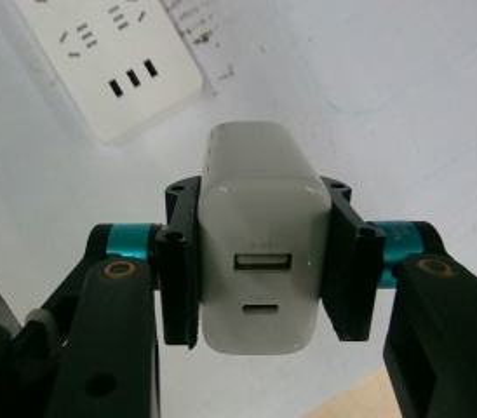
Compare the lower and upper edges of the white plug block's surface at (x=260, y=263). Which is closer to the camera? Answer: The upper edge
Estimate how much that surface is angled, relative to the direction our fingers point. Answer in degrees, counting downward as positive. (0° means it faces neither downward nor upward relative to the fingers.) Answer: 4
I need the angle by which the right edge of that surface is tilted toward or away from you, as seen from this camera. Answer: 8 deg away from me
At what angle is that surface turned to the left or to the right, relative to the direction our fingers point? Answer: 1 deg to the right
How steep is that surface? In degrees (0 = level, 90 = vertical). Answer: 19 deg
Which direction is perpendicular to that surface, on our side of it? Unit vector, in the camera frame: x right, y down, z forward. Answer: (0.07, 0.38, -0.92)
